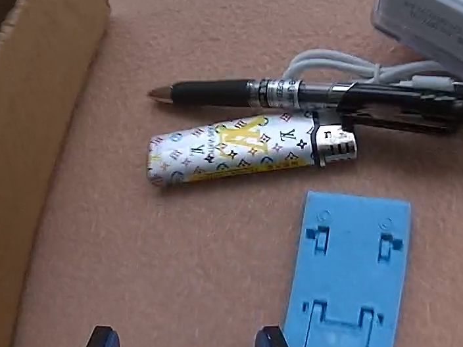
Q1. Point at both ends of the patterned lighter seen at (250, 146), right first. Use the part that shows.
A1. (355, 134) and (145, 162)

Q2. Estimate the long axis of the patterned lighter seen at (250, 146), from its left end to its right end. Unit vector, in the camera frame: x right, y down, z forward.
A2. [0.96, -0.12, -0.24]

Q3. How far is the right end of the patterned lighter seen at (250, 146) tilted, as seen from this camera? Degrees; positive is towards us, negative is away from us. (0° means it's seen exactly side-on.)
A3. 12

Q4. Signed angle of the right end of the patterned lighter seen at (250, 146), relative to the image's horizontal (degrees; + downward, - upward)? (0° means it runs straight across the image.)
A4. -8

